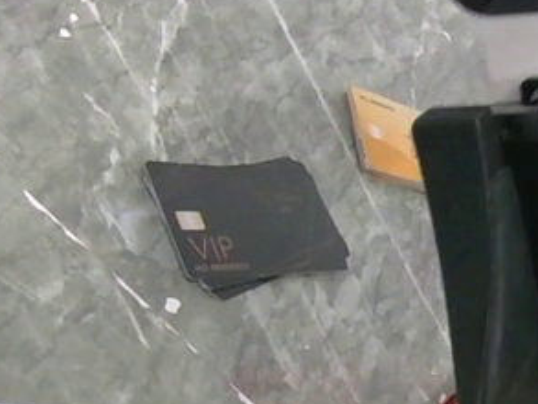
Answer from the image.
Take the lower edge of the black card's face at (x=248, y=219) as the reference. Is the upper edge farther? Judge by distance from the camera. Yes.
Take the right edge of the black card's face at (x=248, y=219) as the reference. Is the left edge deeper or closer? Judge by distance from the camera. Closer.
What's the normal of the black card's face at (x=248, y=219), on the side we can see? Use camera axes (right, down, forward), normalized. (0.56, -0.48, -0.67)
